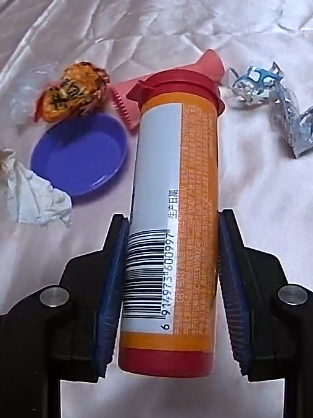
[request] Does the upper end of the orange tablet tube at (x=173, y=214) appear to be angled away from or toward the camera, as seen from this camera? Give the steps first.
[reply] Ends: upper (x=183, y=48); lower (x=162, y=377)
Axis, lower to upper (right, down, forward): (0.08, -0.94, 0.32)
Result: away from the camera
